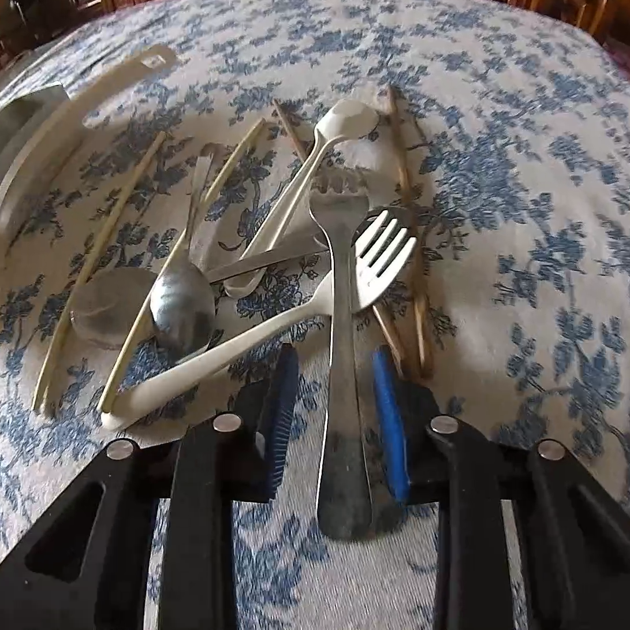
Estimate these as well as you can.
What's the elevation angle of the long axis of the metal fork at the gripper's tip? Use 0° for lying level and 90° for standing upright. 3 deg
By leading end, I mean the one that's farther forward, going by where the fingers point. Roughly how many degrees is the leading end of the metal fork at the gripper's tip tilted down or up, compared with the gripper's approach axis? Up by 46 deg
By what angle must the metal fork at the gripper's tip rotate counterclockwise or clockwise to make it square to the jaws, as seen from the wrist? 0 deg
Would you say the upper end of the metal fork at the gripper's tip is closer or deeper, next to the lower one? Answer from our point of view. Deeper
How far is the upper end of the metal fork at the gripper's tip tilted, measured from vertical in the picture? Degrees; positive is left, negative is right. 1
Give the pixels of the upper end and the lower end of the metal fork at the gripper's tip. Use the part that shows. (340, 169) and (344, 540)
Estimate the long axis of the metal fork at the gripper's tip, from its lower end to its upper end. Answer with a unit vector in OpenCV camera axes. [0.02, -0.93, 0.36]
